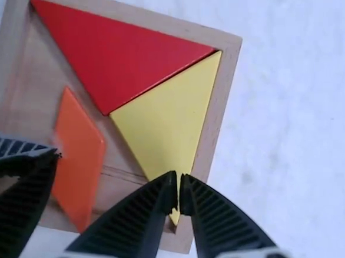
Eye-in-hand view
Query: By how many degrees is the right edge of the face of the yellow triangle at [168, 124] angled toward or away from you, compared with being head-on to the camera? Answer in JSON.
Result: {"direction": "away", "degrees": 5}
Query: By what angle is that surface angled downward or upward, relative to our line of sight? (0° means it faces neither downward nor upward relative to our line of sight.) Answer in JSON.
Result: {"direction": "down", "degrees": 1}
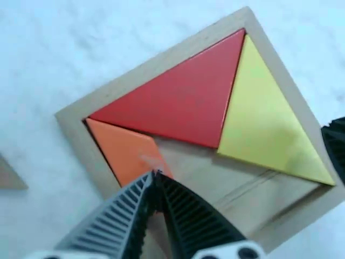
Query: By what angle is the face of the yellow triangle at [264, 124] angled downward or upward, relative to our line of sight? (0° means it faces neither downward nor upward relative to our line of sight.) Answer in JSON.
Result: {"direction": "up", "degrees": 1}
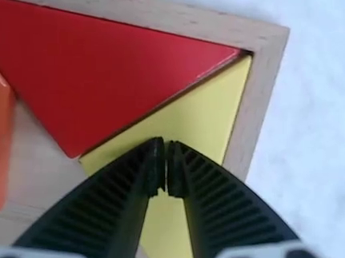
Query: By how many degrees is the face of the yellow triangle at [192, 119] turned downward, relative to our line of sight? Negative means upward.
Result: 20
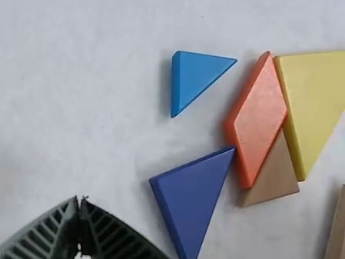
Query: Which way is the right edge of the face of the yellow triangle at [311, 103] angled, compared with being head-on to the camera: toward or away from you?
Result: Away.
